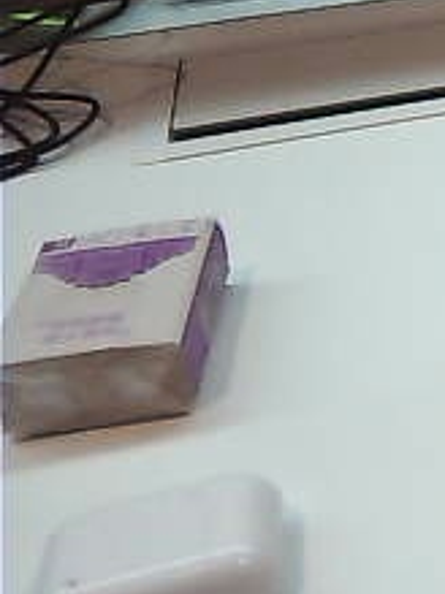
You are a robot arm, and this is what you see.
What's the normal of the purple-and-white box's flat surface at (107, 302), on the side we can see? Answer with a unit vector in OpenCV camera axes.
(-0.23, -0.82, -0.52)

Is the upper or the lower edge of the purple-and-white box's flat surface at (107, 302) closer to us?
Lower

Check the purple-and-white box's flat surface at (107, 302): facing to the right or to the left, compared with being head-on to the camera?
Left

